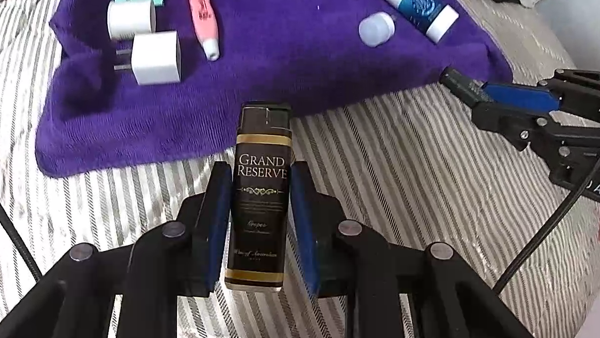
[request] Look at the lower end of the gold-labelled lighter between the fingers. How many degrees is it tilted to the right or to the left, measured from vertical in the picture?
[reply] 3° to the left
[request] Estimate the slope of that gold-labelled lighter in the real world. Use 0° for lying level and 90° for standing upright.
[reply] 6°
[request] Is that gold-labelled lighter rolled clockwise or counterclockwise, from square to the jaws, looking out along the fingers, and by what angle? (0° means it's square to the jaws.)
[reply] 4° clockwise
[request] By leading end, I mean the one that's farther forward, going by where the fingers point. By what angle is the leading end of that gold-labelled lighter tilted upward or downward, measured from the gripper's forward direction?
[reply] 50° upward
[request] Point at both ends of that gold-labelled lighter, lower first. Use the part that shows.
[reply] <256, 290> and <266, 103>
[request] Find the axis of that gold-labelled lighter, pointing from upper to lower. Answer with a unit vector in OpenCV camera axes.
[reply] x=-0.02, y=0.98, z=-0.18
